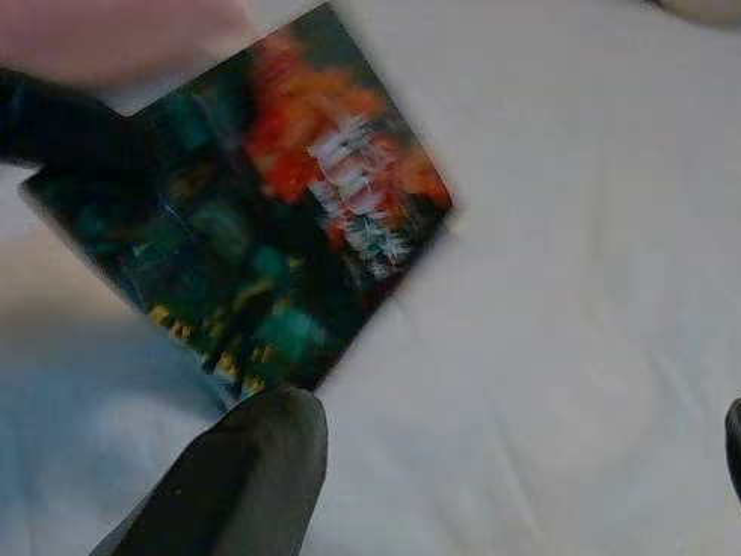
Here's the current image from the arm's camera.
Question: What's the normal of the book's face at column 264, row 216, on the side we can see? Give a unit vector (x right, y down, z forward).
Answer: [0.56, -0.14, -0.81]

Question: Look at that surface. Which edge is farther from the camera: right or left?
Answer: Right

